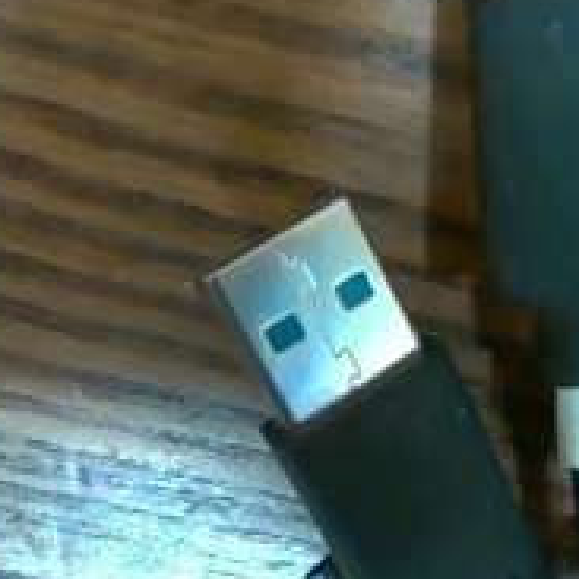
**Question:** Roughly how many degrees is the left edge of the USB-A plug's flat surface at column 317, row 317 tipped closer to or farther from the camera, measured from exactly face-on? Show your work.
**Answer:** Normal (right, down, forward): (0.03, 0.01, -1.00)
Result: 3° closer to the camera

